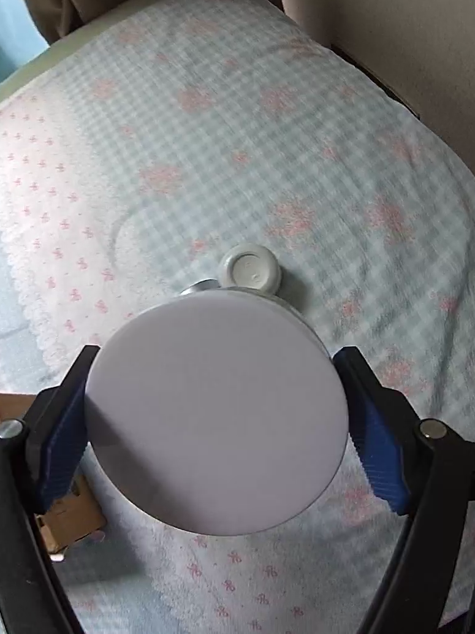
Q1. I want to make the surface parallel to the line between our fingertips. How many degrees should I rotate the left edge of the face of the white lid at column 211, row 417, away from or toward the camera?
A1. Turn it toward the camera by 9°.

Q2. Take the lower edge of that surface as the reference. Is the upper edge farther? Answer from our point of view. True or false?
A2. False.

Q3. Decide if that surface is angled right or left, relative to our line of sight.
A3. Left.

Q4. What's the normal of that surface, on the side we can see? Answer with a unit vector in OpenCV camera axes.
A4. [-0.11, 0.07, -0.99]

